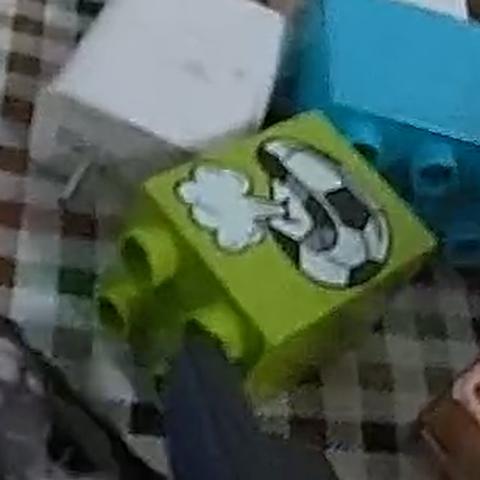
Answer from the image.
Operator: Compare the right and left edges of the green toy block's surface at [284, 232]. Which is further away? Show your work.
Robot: Normal (right, down, forward): x=0.27, y=-0.56, z=-0.78
Result: Right.
